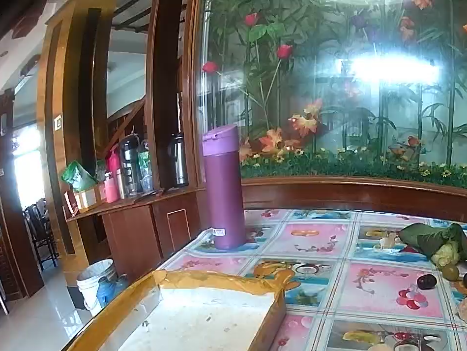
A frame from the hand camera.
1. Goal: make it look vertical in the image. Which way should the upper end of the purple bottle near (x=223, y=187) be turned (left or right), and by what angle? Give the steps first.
Ends: upper (x=219, y=125); lower (x=231, y=248)
Result: turn it 5 deg right
